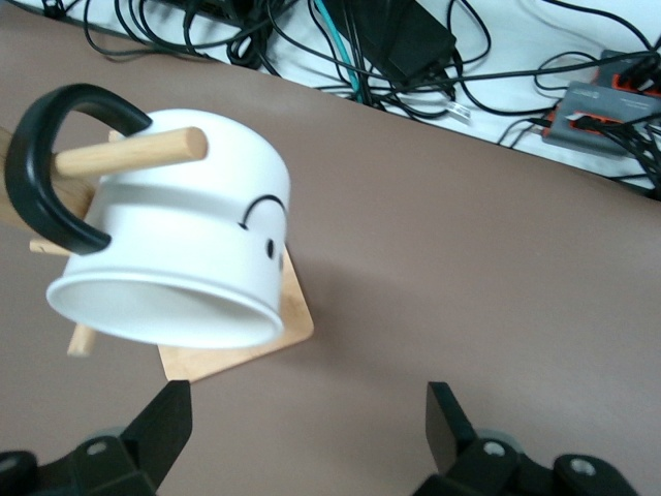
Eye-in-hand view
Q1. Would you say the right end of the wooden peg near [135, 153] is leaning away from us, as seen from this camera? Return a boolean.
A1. false

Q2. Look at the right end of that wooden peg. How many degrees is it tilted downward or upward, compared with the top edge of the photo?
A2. 10 degrees upward

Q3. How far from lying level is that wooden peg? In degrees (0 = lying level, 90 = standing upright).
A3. 21 degrees

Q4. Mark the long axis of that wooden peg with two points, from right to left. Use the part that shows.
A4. [207, 141] and [54, 168]

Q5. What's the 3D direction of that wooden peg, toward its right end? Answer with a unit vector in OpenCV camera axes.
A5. (0.92, -0.04, -0.38)

